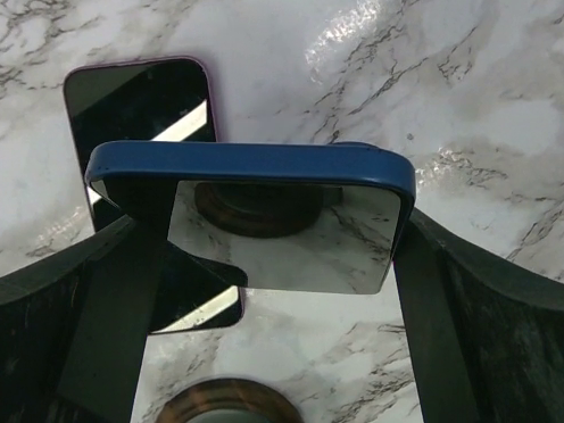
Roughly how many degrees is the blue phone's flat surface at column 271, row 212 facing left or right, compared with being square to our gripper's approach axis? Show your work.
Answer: Normal (right, down, forward): (-0.08, 0.93, -0.36)
Fingers: (0.01, -0.84, 0.54)
Result: 4° left
